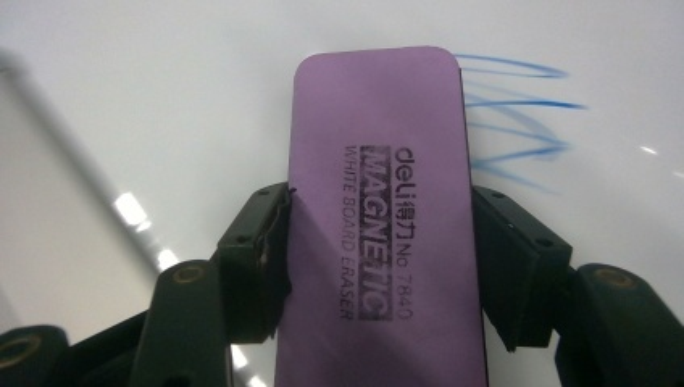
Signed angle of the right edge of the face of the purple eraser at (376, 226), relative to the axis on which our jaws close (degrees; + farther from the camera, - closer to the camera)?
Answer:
-7
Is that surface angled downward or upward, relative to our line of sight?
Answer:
up
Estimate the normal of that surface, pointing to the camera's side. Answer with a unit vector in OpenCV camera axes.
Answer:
x=-0.12, y=-0.23, z=-0.97
